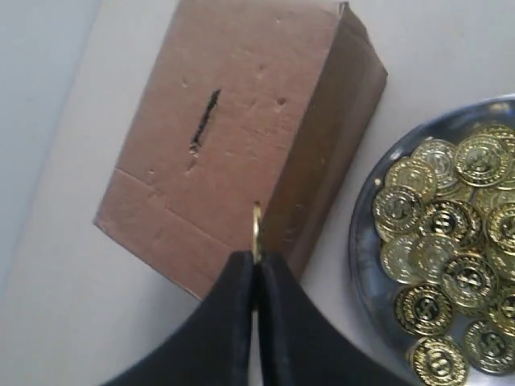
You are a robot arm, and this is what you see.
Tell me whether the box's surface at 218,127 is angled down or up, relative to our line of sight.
up
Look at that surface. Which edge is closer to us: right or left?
the right edge
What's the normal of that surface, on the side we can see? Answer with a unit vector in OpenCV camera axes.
(-0.52, -0.13, -0.84)
